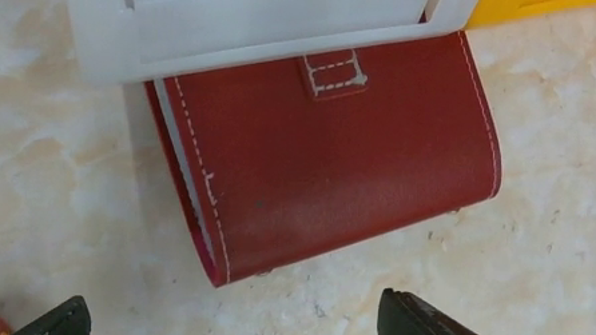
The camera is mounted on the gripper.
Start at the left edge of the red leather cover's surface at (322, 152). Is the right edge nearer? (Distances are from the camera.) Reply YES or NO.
NO
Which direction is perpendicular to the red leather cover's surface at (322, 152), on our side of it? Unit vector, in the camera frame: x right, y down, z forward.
x=0.36, y=-0.13, z=-0.92
